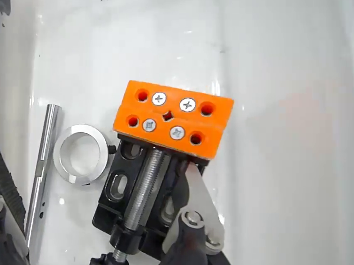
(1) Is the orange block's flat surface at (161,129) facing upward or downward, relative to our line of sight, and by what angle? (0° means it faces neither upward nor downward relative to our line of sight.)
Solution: Up by 11°.
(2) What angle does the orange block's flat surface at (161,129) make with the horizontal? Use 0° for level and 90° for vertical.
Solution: 3°.
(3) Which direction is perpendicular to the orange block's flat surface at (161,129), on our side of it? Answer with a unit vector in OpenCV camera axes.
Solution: [0.01, -0.17, -0.99]
